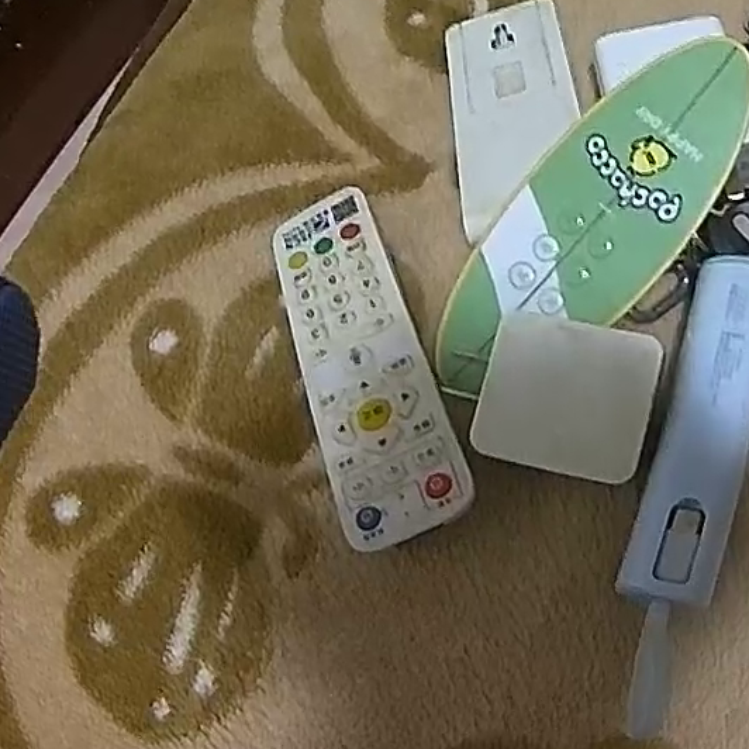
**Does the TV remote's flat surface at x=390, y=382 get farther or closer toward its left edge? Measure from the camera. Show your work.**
Normal (right, down, forward): [-0.47, -0.44, -0.77]
Result: farther

